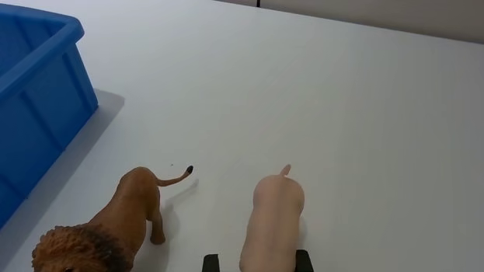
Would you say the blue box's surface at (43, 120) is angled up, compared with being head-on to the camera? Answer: No.
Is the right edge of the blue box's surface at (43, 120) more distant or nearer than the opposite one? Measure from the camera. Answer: More distant.
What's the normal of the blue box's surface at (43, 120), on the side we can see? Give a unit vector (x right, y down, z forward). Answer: x=0.97, y=0.21, z=-0.08
